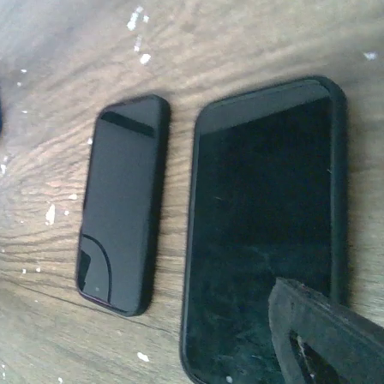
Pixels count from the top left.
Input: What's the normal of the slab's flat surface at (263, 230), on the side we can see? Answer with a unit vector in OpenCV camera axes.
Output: (-0.59, -0.14, -0.79)
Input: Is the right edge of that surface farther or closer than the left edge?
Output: Closer
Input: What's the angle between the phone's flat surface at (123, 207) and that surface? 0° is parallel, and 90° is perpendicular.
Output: 0 deg
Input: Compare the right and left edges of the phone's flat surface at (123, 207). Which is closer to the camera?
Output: The right edge
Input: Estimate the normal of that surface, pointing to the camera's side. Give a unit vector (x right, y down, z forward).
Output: (-0.59, -0.14, -0.79)
